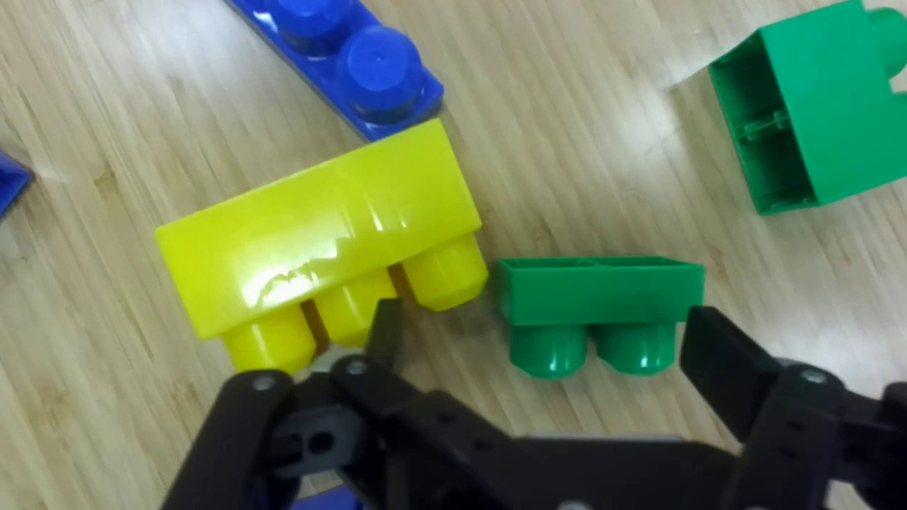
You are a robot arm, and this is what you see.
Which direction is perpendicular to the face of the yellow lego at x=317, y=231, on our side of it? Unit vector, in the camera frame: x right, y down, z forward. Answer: (0.11, -0.01, -0.99)
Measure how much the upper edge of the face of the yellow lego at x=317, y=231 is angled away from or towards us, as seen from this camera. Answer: Away by 3 degrees.
